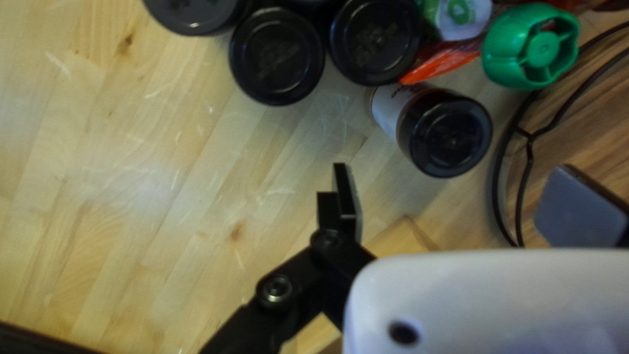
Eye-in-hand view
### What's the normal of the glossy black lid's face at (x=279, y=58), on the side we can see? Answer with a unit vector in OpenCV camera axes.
[0.10, 0.41, -0.91]

